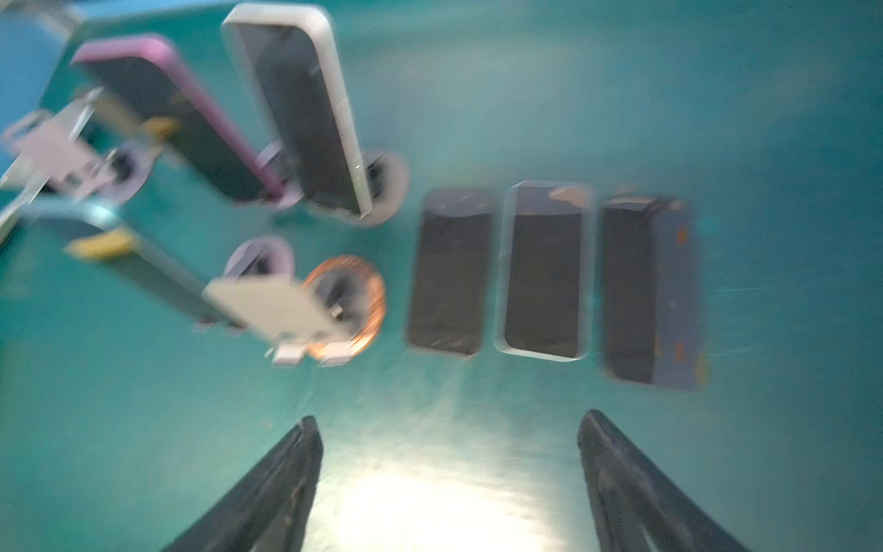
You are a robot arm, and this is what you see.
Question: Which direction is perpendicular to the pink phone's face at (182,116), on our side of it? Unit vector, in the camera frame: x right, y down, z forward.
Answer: [-0.08, 0.90, -0.44]

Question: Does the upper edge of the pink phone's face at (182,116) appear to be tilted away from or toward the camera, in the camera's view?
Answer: toward the camera

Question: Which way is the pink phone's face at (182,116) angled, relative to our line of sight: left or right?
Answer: left

